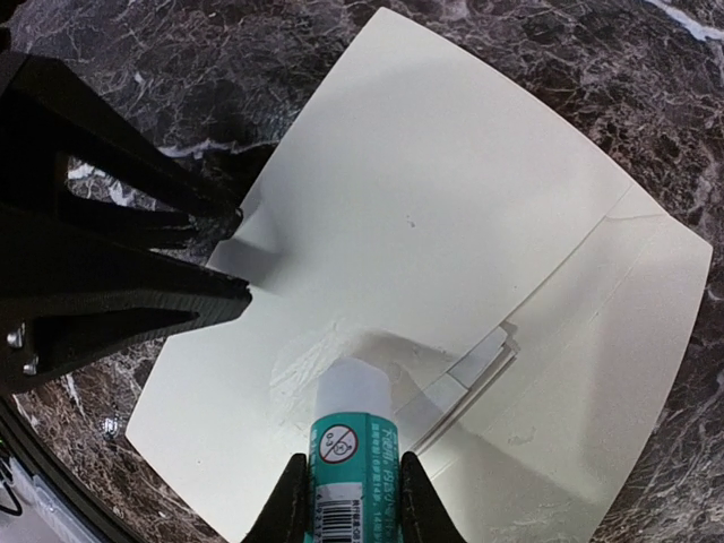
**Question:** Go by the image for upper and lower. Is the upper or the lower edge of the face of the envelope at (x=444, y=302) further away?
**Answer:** the lower edge

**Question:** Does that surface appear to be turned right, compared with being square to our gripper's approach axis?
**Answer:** nope

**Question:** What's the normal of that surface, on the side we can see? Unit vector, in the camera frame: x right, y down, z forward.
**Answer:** x=-0.28, y=0.10, z=-0.95

